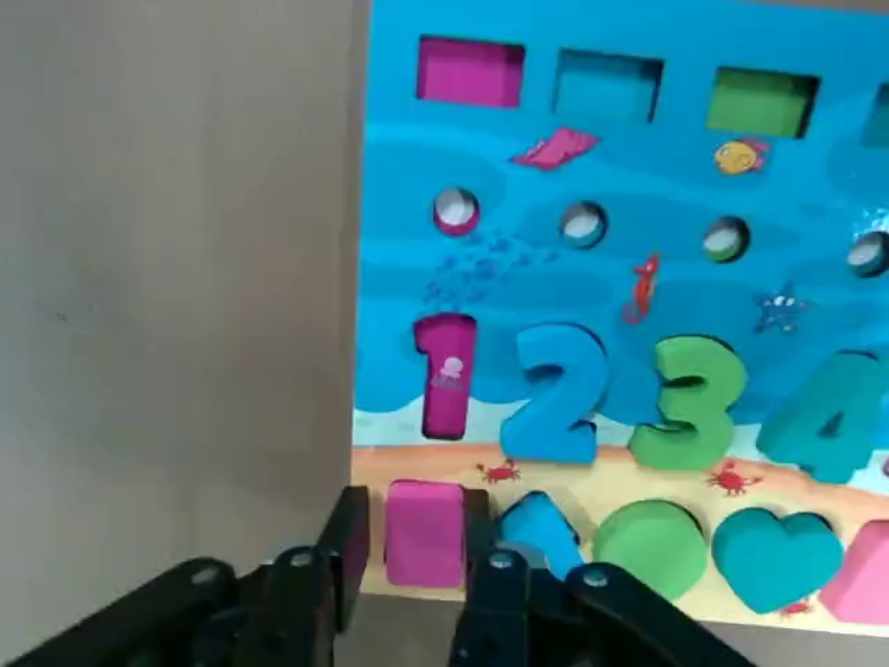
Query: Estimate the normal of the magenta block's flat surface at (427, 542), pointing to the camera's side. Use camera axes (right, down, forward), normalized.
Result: [-0.04, 0.23, -0.97]
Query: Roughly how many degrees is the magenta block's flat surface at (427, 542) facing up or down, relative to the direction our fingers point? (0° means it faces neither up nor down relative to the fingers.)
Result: down by 7°
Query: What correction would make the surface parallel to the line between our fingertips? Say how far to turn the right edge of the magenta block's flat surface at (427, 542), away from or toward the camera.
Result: turn it away from the camera by 1°
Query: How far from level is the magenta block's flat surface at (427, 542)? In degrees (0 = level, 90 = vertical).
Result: 4°
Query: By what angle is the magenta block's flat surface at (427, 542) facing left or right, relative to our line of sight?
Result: left by 5°
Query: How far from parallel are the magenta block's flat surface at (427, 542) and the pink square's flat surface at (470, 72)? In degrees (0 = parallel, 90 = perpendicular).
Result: 4°
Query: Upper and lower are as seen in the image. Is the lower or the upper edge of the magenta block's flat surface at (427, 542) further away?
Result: lower
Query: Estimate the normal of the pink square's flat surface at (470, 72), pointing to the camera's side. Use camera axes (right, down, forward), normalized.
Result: [0.00, 0.29, -0.96]
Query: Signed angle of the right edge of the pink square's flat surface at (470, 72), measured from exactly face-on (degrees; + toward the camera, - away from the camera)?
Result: -2
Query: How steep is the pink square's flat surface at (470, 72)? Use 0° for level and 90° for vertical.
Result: 2°
